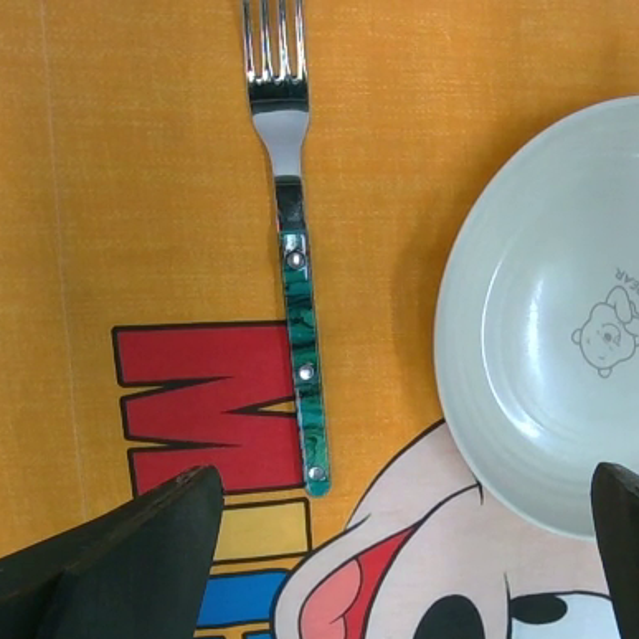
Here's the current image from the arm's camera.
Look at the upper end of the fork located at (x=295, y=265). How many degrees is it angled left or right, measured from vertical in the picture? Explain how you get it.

Ends: upper (x=266, y=0); lower (x=320, y=496)
Result: left by 6 degrees

